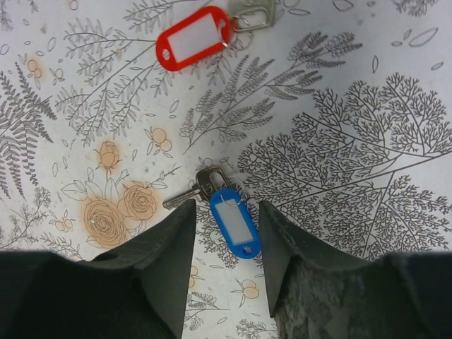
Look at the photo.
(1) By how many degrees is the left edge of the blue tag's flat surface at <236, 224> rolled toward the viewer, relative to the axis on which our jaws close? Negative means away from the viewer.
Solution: -16
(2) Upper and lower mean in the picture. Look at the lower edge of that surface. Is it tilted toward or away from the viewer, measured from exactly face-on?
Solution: away from the viewer
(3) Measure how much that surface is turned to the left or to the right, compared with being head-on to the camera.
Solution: 17° to the left
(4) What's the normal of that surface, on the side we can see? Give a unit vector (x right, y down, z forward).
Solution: (-0.30, 0.28, -0.91)
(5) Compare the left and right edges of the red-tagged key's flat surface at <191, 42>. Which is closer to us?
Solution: the right edge
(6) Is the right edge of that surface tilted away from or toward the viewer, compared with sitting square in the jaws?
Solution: toward the viewer
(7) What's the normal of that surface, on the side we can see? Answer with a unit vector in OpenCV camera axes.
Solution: (-0.35, 0.33, -0.87)
